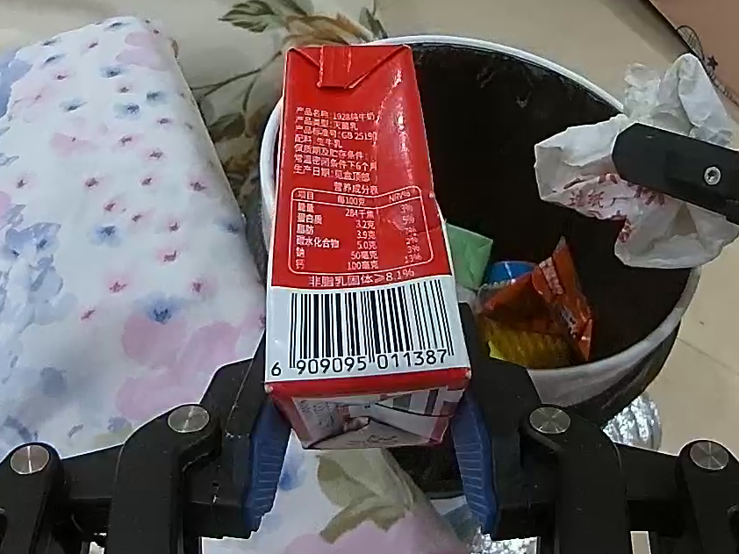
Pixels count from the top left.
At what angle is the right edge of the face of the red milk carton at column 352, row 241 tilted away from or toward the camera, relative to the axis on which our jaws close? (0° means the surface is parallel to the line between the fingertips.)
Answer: Toward by 1°.
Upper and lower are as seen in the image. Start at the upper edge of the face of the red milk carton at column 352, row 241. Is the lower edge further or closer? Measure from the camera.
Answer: Closer.
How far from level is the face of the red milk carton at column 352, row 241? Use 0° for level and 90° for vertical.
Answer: 7°.
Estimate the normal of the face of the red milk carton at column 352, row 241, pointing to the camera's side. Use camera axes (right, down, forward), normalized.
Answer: x=0.00, y=-0.47, z=-0.88
